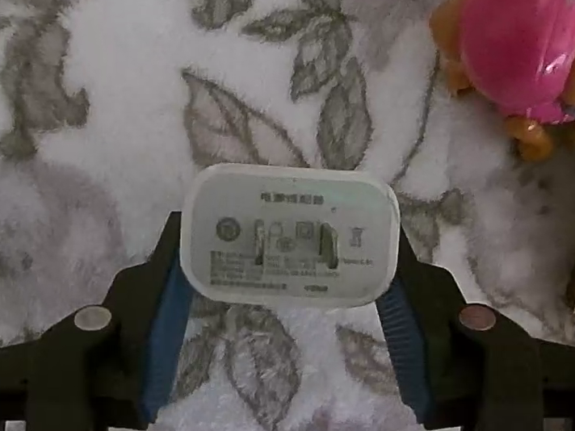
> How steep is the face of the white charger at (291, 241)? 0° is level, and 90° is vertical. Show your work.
Normal (right, down, forward): x=0.02, y=0.09, z=-1.00
Up: x=0.18, y=0.05, z=-0.98
Result: 9 degrees
